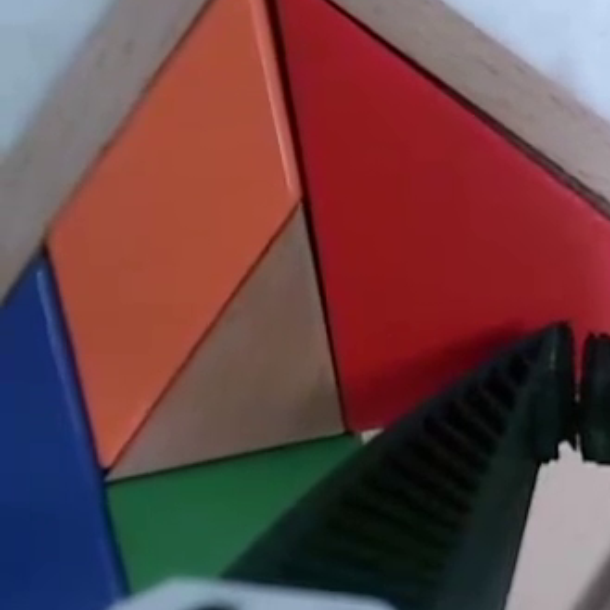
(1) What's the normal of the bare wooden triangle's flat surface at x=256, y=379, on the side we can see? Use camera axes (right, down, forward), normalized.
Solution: (-0.17, 0.17, -0.97)
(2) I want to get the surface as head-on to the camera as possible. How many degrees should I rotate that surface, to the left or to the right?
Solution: turn it right by 13 degrees
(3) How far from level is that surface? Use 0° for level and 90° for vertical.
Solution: 1 degree
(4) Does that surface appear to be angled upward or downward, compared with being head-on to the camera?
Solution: down
